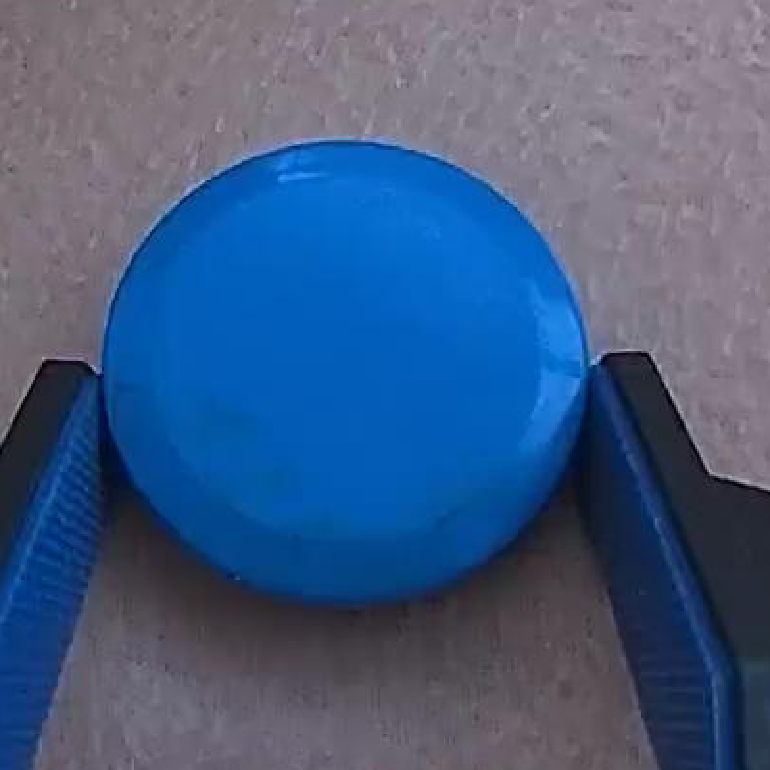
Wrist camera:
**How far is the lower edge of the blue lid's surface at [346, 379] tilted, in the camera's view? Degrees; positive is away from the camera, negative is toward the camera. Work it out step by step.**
Normal (right, down, forward): (0.03, -0.17, -0.99)
Result: -10

